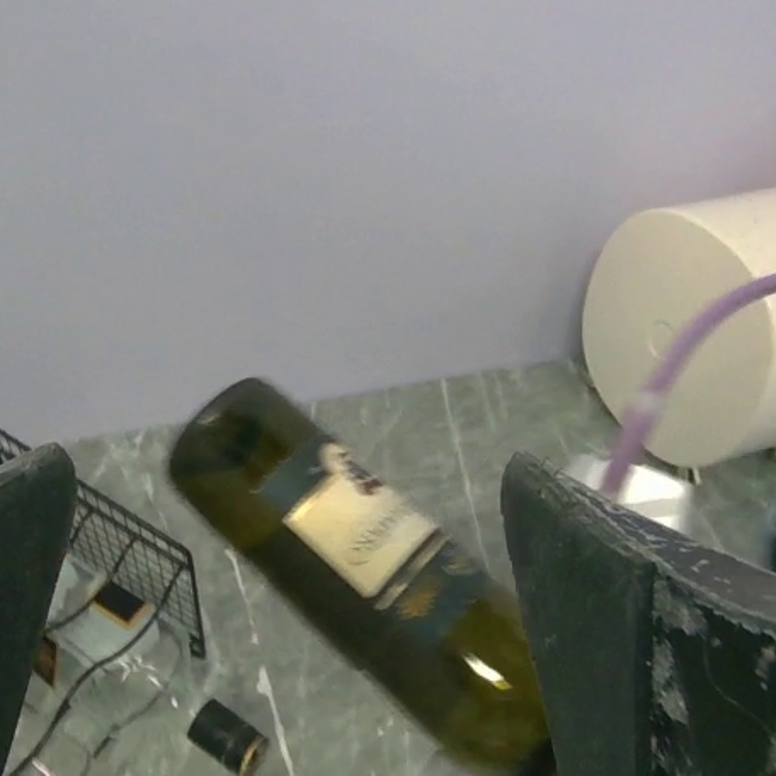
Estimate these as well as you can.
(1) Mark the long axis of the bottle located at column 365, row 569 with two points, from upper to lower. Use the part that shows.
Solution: column 207, row 404 and column 545, row 758
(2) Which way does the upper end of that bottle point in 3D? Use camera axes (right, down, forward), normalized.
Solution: (-0.71, -0.68, 0.17)
